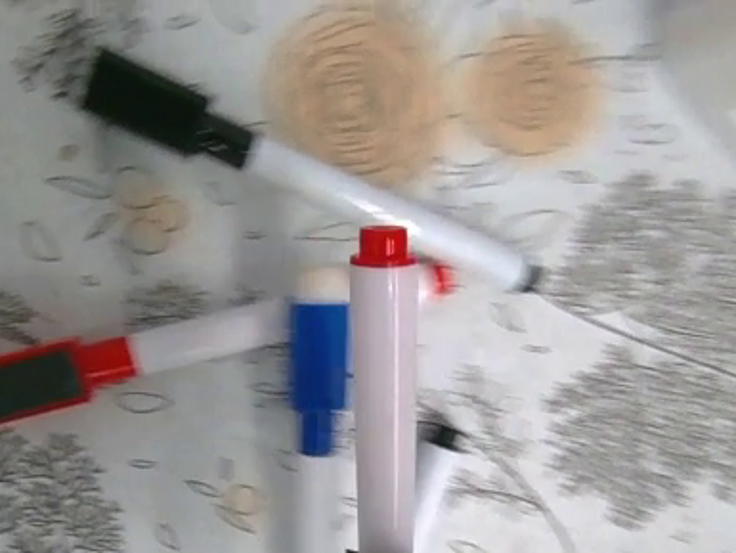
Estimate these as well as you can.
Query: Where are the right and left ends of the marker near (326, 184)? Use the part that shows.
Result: (538, 279) and (89, 79)
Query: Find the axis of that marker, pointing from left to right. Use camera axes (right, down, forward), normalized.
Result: [0.90, 0.36, 0.25]
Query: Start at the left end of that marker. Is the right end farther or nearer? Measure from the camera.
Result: farther
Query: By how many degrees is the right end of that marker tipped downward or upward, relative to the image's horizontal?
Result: downward by 24 deg
